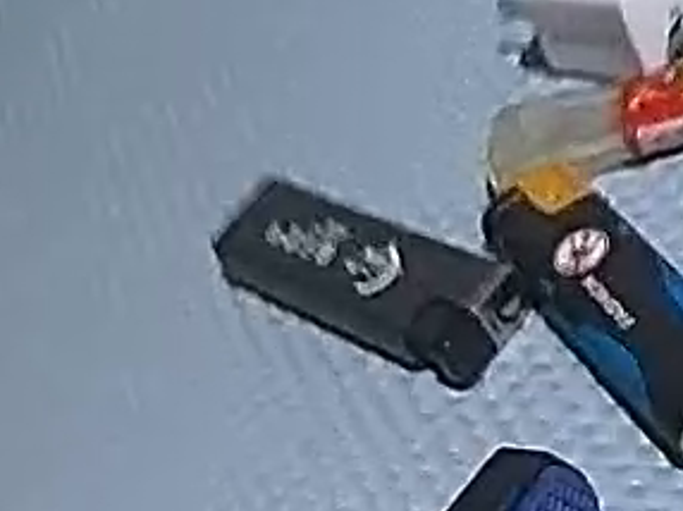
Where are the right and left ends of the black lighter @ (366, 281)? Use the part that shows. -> (510, 345) and (224, 213)
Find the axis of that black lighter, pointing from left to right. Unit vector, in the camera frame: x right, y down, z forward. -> [0.64, 0.26, -0.72]
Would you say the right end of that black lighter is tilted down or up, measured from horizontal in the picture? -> Down
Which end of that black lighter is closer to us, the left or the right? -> Right
